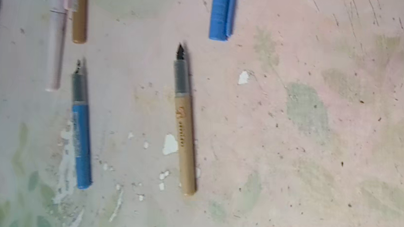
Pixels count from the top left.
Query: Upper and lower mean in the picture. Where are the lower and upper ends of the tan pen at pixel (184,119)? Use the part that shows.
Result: (189,195) and (179,44)
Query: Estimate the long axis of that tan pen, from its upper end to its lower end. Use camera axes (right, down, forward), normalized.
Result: [0.07, 1.00, -0.02]
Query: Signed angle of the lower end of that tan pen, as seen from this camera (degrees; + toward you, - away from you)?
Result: 0
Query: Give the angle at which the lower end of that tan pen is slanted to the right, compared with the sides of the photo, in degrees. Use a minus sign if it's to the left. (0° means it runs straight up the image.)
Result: 4
